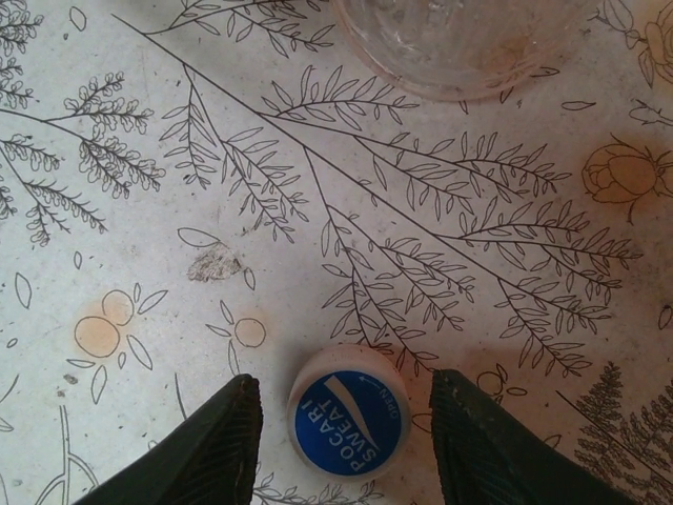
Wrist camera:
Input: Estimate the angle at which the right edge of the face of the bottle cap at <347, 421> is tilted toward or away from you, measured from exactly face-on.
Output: 1 deg toward me.
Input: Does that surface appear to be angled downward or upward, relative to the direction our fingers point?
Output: Upward.
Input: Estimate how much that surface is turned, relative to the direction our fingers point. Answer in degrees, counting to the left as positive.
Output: 2
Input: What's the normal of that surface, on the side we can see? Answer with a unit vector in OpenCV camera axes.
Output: x=-0.04, y=0.00, z=-1.00
